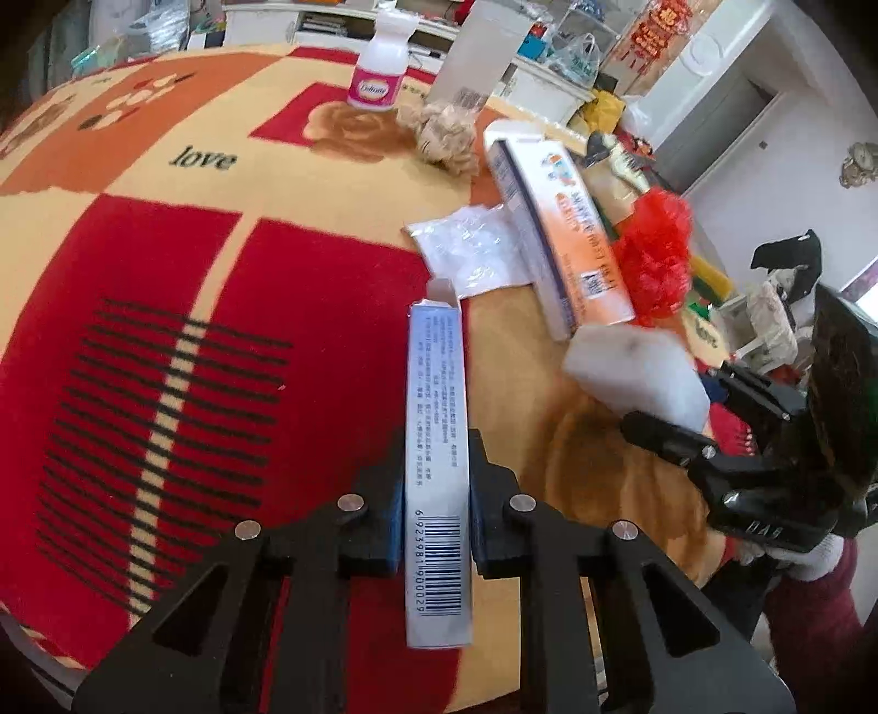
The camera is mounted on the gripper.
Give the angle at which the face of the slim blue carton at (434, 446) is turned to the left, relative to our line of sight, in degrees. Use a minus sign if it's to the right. -7
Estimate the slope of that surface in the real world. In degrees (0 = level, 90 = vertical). 14°
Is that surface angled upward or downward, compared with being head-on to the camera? up
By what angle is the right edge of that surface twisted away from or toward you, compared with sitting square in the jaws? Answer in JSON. {"direction": "away", "degrees": 6}
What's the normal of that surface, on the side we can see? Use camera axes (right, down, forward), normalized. [0.12, -0.48, -0.87]
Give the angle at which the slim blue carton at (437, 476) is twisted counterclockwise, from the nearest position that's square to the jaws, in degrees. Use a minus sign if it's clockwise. 1
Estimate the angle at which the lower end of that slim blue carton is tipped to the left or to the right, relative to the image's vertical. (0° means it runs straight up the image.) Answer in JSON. {"direction": "right", "degrees": 1}
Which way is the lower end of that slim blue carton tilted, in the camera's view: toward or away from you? toward
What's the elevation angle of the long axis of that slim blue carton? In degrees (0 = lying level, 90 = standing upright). 1°
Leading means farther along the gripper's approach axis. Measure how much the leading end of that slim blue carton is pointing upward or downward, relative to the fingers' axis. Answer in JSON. {"direction": "up", "degrees": 47}
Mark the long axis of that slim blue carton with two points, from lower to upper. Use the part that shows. (439, 649) and (435, 298)
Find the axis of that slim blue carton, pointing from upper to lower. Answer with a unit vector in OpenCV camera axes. [0.02, 0.88, -0.47]
